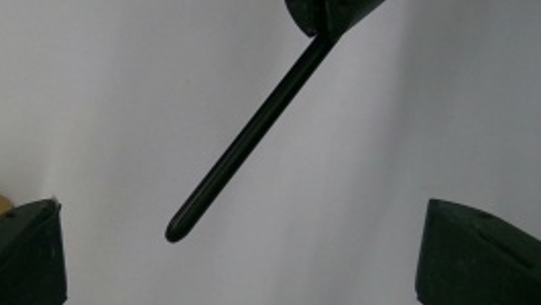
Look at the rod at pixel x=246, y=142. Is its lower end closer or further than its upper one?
Closer.
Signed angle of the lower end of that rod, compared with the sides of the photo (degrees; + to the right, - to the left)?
-38
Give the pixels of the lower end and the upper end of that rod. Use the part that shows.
x=169, y=240 and x=329, y=34
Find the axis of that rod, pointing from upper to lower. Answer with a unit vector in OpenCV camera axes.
(-0.56, 0.75, -0.36)
